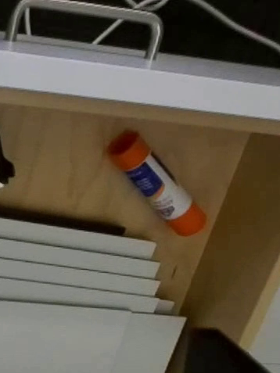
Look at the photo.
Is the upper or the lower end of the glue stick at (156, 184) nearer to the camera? Upper
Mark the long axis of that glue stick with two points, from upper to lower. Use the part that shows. (116, 137) and (197, 232)
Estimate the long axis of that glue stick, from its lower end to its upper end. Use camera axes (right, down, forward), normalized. x=-0.55, y=-0.67, z=-0.50
